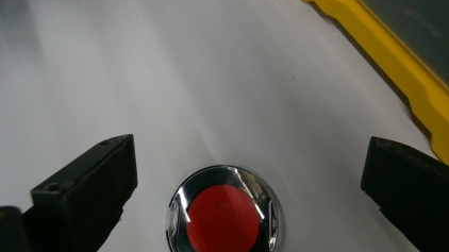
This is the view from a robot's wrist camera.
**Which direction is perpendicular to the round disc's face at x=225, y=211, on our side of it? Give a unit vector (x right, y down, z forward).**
[-0.03, -0.30, -0.95]

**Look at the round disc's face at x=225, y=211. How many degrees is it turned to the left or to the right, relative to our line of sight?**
2° left

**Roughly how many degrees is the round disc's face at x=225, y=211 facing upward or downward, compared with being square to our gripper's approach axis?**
36° up

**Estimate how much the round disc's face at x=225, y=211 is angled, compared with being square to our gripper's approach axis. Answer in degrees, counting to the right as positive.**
-3

